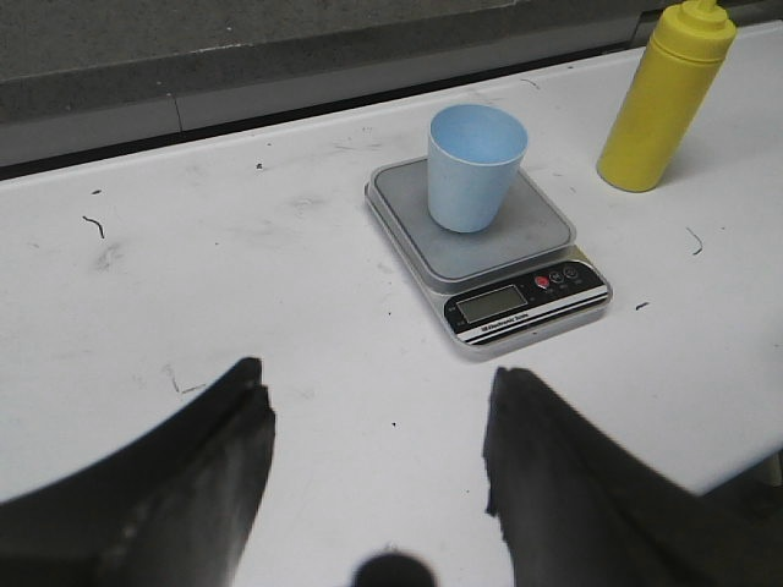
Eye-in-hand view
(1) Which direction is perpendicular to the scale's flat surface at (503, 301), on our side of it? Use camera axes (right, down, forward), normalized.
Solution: [0.13, -0.55, -0.82]
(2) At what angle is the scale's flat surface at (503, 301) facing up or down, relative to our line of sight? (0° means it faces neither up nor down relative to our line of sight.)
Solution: 34° up.
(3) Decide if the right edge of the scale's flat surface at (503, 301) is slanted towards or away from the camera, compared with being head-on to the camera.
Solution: Away from the camera.
